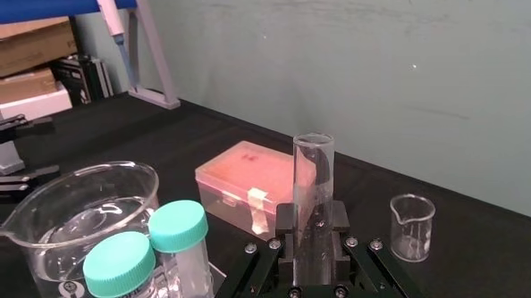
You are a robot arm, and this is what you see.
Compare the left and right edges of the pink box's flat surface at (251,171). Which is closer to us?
the right edge
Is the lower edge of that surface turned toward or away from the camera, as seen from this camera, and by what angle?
57° toward the camera
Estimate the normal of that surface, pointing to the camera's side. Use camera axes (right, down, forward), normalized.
(-0.08, -0.87, -0.49)
